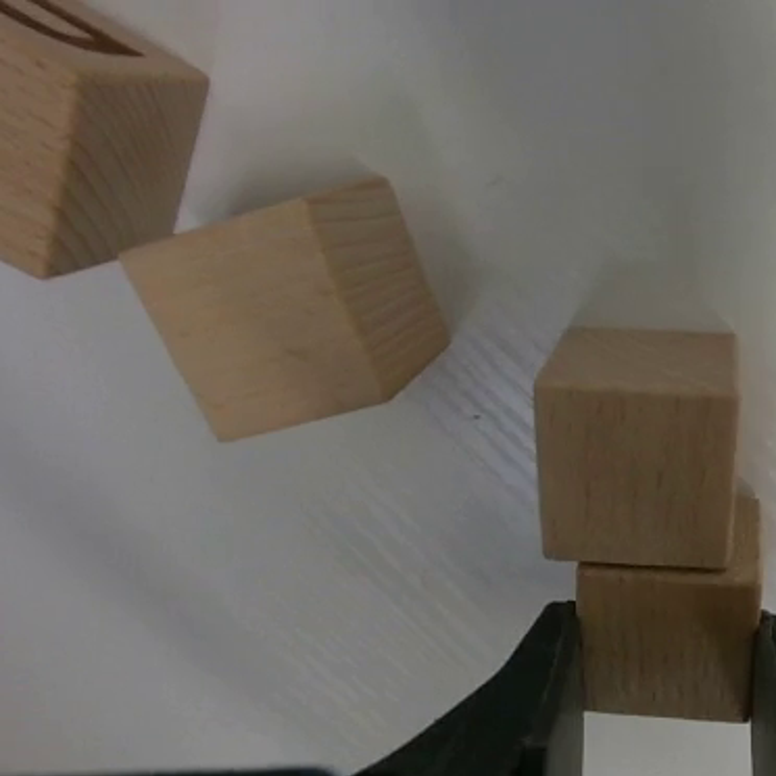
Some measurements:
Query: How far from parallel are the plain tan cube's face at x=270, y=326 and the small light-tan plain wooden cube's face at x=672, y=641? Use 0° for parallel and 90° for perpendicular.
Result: 2°.
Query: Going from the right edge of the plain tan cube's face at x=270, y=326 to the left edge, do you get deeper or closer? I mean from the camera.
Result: Deeper.
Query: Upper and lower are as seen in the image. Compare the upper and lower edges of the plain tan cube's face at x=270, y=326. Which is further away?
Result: Lower.
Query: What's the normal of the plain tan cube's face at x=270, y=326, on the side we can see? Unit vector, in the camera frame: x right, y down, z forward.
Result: x=-0.35, y=0.33, z=-0.88
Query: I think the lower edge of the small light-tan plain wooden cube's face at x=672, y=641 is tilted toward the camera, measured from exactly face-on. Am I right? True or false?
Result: False.
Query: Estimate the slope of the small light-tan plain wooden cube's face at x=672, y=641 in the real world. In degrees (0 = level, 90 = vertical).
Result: 2°.
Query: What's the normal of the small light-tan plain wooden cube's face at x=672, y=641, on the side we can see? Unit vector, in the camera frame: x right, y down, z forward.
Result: x=-0.39, y=0.31, z=-0.87
